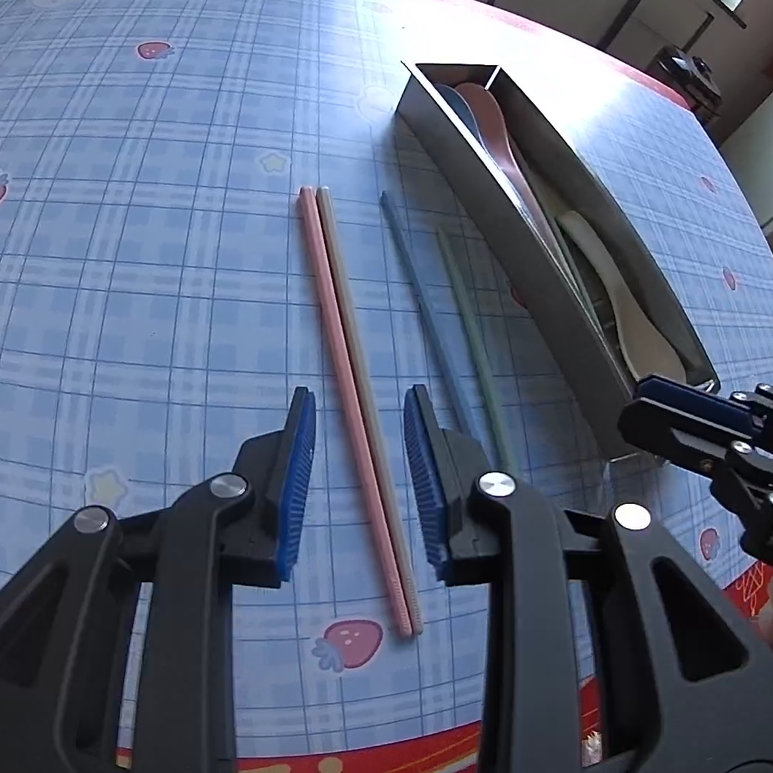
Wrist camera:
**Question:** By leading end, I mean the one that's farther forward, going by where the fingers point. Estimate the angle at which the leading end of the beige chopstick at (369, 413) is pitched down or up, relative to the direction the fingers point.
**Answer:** 51° up

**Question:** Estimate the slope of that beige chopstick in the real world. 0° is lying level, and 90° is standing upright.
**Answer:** 1°

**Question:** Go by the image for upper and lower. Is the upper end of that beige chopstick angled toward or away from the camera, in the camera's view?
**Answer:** Away

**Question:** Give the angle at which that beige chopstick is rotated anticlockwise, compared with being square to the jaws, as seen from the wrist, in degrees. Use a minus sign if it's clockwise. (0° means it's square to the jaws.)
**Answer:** 15

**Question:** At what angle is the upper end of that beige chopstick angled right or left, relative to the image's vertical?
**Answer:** 13° left

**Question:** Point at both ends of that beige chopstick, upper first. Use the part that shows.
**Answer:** (321, 187) and (420, 634)

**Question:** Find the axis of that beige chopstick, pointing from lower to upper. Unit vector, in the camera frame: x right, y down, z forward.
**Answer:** [-0.22, -0.96, 0.19]

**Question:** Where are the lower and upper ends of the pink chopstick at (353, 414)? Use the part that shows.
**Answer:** (406, 636) and (305, 186)

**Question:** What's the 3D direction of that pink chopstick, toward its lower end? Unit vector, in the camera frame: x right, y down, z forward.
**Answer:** [0.23, 0.95, -0.18]

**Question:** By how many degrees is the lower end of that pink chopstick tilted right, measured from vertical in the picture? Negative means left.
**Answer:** 13

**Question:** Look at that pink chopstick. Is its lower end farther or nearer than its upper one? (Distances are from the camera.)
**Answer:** Nearer

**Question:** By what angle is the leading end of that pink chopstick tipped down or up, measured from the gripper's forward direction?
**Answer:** 51° up

